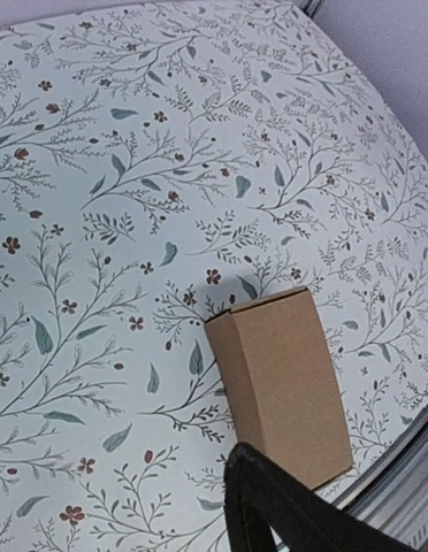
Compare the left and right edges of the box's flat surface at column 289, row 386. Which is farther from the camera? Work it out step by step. Normal (right, down, forward): [0.38, -0.31, -0.87]
Result: the right edge
